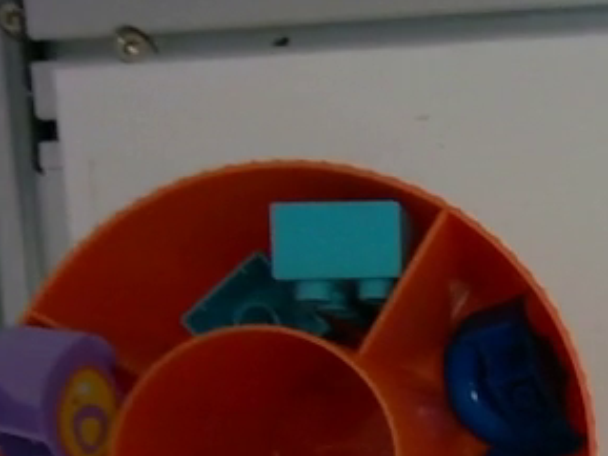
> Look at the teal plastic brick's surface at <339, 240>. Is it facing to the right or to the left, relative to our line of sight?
left
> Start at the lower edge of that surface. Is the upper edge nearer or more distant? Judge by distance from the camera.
more distant
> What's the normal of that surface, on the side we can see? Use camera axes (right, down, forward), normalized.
(-0.32, -0.21, -0.92)
